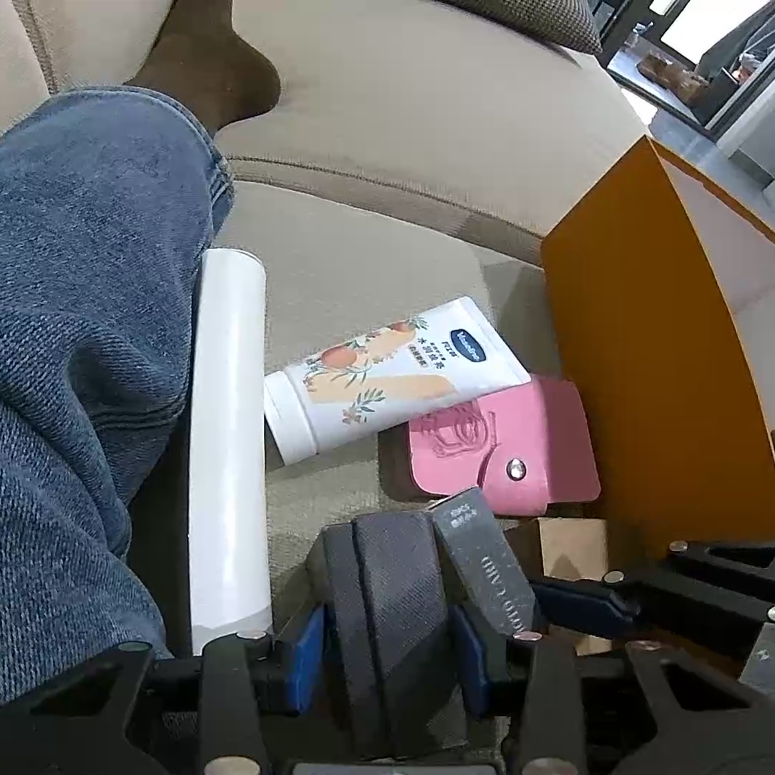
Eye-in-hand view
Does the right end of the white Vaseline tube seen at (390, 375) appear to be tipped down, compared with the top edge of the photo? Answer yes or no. No
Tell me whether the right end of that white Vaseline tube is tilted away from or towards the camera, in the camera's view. Away
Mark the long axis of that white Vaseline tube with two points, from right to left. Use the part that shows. (513, 328) and (268, 426)
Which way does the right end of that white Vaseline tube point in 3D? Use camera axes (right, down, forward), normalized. [0.87, -0.36, 0.34]
